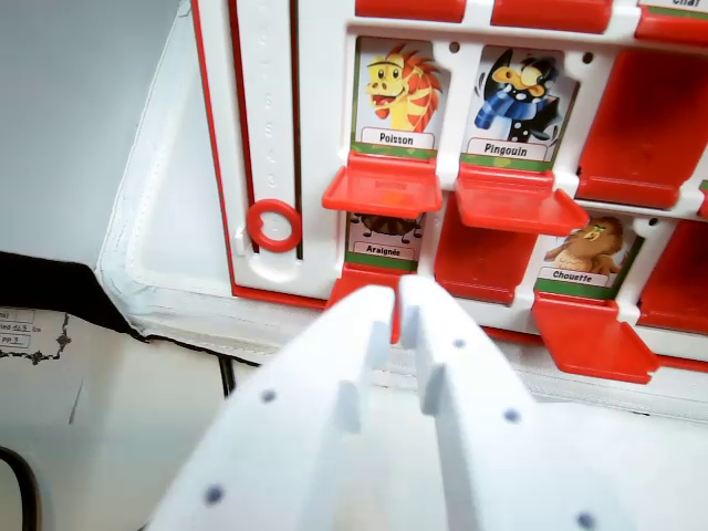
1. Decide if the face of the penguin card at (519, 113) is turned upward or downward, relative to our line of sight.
Downward.
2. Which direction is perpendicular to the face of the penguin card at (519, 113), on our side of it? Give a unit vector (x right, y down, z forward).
x=-0.18, y=0.55, z=-0.82
